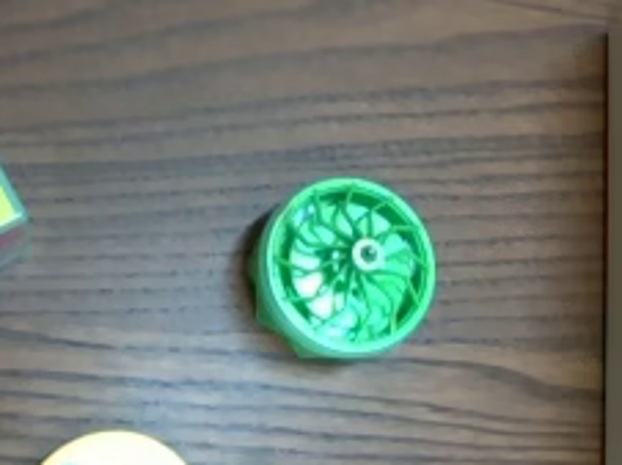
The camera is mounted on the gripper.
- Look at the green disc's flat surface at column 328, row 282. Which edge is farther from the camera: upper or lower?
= The upper edge
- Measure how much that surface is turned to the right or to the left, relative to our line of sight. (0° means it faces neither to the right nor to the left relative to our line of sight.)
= To the right by 17 degrees
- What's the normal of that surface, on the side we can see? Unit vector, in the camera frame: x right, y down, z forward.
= x=0.28, y=-0.24, z=-0.93
